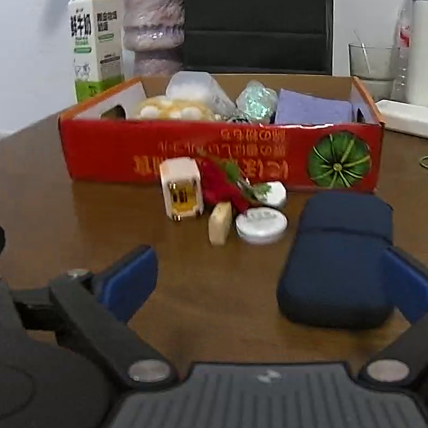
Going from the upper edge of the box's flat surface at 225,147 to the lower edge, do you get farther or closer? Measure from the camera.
farther
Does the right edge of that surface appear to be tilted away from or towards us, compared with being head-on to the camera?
towards
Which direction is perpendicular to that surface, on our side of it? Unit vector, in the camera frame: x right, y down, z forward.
[-0.21, 0.55, -0.81]
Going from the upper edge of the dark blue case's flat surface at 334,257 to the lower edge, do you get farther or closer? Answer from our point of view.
closer
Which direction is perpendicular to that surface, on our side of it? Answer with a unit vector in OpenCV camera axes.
[-0.10, -0.83, -0.55]
